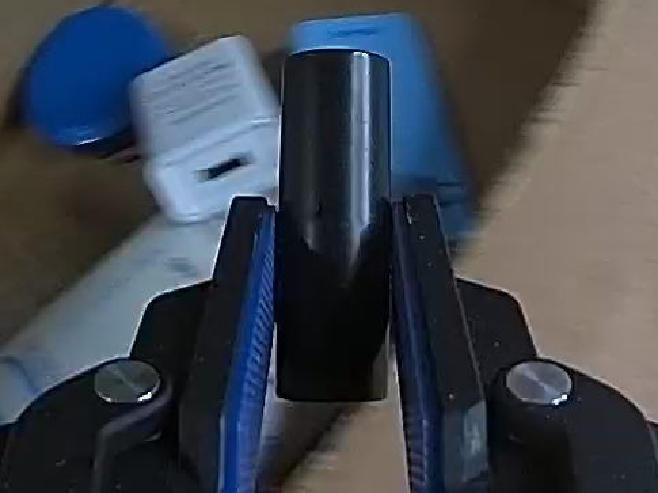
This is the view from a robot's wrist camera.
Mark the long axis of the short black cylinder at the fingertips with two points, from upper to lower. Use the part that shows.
348,50 and 319,402
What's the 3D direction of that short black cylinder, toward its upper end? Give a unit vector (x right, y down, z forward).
[0.08, -1.00, -0.05]
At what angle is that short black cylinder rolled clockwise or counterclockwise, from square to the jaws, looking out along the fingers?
Clockwise by 5 degrees.
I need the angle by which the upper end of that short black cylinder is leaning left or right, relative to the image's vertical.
Right by 5 degrees.
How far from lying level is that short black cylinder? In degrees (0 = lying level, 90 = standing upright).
20 degrees.
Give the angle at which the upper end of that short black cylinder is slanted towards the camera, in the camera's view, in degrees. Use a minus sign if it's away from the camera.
1
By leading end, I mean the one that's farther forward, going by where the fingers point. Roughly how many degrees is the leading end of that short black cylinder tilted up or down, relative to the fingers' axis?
Up by 61 degrees.
